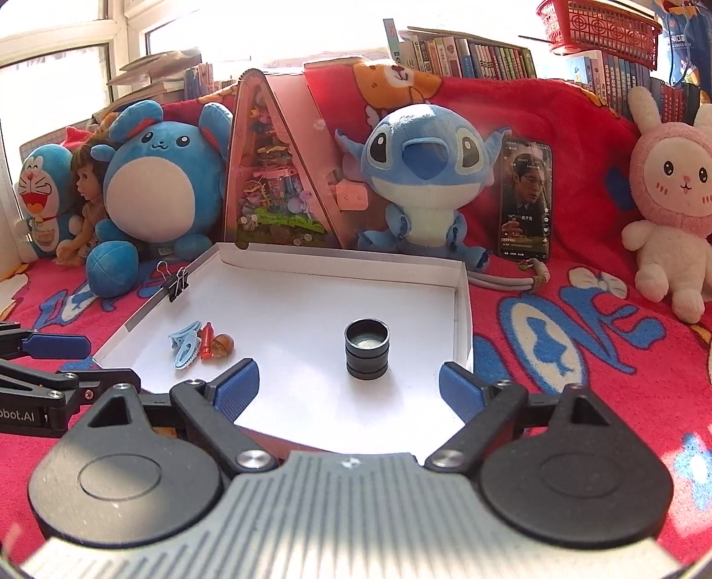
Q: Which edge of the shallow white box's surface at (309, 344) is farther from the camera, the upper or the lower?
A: The upper edge
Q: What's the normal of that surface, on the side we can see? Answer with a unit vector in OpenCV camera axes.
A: (-0.03, -0.81, -0.58)
